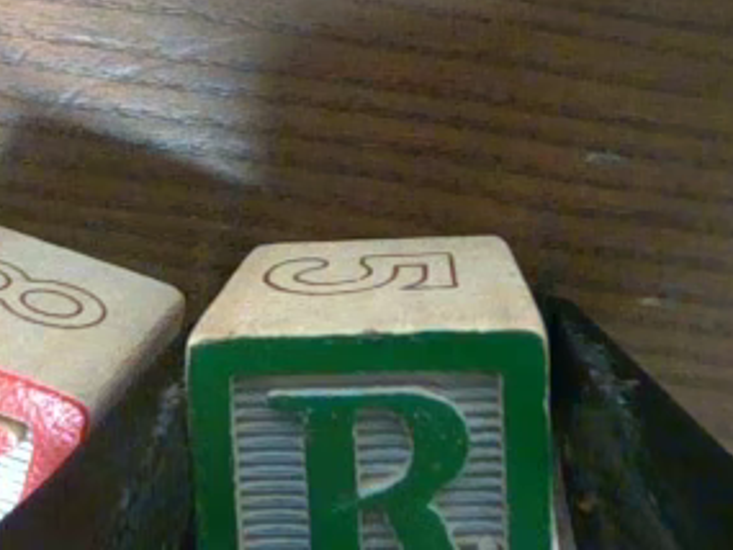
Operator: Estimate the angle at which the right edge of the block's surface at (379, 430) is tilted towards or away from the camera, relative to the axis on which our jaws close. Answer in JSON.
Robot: {"direction": "away", "degrees": 1}
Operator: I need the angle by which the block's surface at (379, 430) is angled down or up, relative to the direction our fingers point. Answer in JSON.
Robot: {"direction": "up", "degrees": 19}
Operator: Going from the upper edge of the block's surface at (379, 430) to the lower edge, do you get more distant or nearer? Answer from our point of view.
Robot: More distant
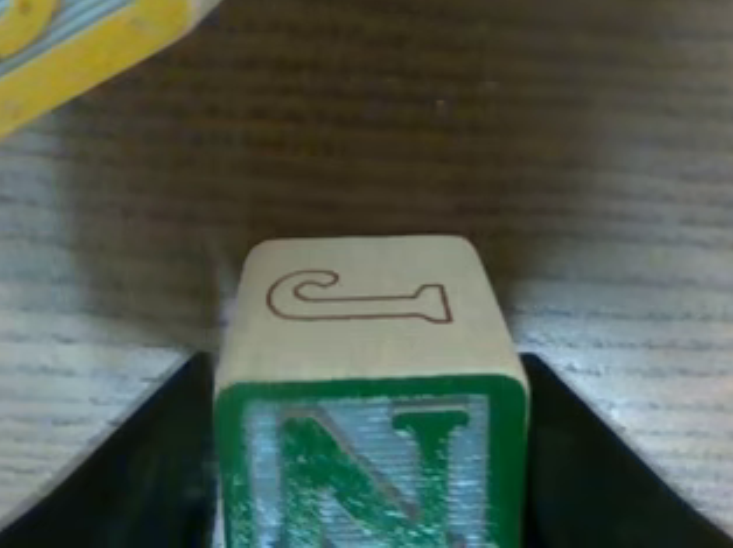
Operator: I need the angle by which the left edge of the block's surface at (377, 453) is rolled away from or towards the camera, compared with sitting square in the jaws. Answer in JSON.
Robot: {"direction": "towards", "degrees": 1}
